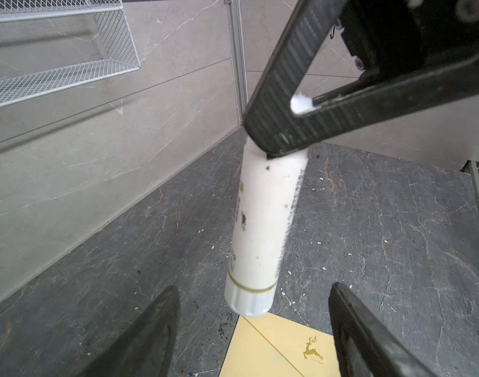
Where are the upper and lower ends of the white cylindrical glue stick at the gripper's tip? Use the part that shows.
[276, 143] and [245, 316]
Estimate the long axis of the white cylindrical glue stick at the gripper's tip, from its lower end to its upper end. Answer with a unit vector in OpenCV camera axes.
x=0.14, y=-0.92, z=-0.36
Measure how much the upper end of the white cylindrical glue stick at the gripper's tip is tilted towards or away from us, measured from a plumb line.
away by 19°
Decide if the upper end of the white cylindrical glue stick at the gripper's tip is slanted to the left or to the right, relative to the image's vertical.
right
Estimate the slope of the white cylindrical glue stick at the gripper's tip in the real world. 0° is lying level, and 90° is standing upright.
66°
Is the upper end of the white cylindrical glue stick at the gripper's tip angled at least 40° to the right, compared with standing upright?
no
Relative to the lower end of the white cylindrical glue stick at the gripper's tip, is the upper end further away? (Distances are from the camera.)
no
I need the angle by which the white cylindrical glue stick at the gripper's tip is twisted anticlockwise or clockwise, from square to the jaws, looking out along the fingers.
clockwise by 9°
